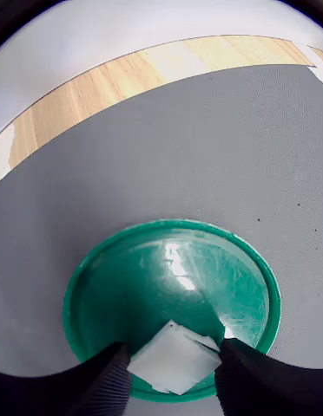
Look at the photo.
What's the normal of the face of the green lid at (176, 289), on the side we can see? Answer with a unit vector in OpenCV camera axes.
x=-0.01, y=-0.09, z=-1.00
